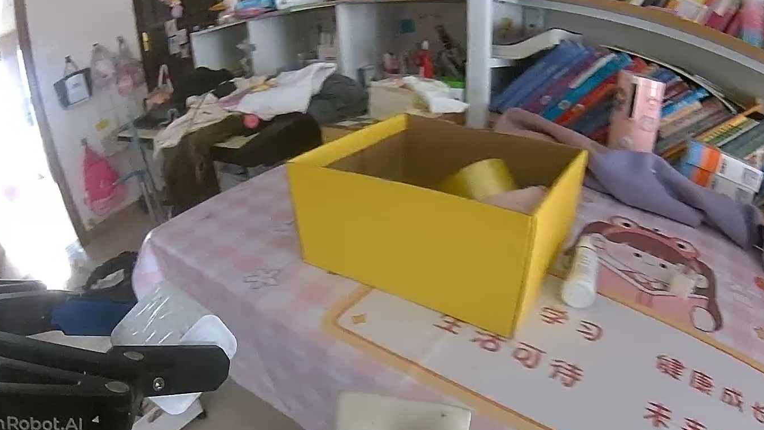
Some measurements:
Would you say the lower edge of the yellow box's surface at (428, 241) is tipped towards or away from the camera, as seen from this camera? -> away
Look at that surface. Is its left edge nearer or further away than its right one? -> further away
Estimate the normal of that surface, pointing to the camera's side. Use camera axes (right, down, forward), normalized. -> x=-0.55, y=0.42, z=-0.72
